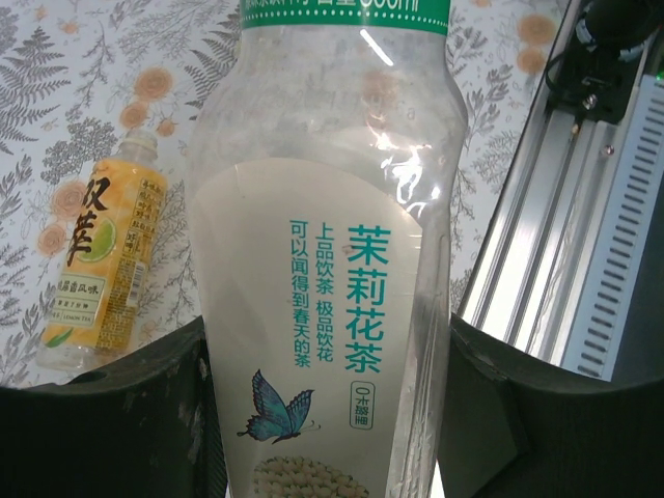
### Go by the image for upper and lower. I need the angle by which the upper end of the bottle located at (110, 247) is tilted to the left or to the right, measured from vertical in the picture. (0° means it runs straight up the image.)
15° to the right.

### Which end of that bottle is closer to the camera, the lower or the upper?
The lower end.

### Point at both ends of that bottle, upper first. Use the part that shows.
(142, 130) and (78, 371)

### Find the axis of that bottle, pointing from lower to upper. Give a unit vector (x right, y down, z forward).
x=0.11, y=-0.96, z=0.27

